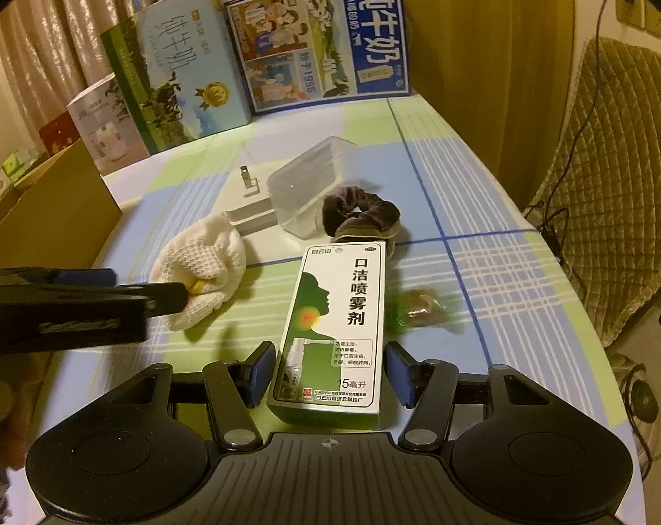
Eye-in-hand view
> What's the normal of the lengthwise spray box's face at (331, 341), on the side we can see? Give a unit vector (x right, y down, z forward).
x=-0.21, y=-0.63, z=-0.75
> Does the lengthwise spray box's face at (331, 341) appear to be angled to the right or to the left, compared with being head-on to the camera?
Left
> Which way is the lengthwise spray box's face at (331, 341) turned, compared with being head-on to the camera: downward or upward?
Up
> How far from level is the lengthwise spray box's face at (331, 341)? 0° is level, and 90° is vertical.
4 deg
